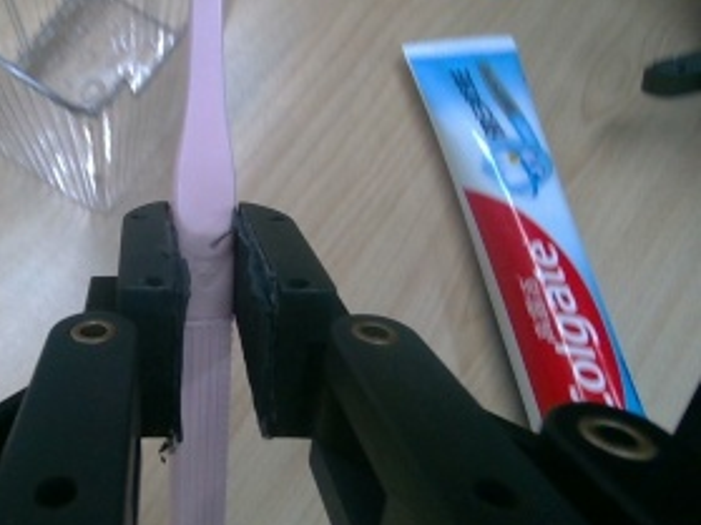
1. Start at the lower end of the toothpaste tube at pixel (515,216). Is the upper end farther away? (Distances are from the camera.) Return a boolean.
true
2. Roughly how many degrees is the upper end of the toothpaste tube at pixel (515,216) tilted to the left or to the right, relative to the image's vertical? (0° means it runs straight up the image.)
to the left by 18°
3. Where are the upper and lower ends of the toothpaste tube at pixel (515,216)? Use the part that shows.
(451,23) and (582,423)
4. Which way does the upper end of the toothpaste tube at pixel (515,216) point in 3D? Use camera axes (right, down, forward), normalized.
[-0.19, -0.94, 0.27]
